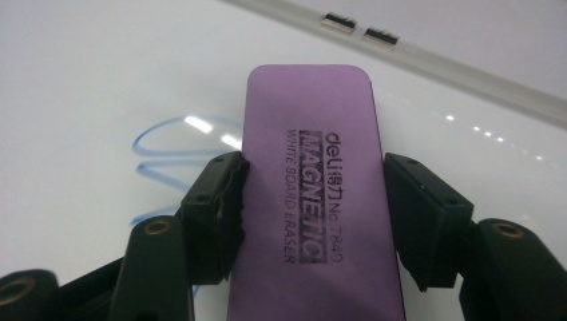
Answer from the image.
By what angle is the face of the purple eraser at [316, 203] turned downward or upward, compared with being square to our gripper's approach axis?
41 degrees up
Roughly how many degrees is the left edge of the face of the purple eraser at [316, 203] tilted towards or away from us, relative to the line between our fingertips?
1 degree away
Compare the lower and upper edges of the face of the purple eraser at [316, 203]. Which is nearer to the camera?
Lower
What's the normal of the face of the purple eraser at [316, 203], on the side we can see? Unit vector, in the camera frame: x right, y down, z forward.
[-0.01, -0.40, -0.92]
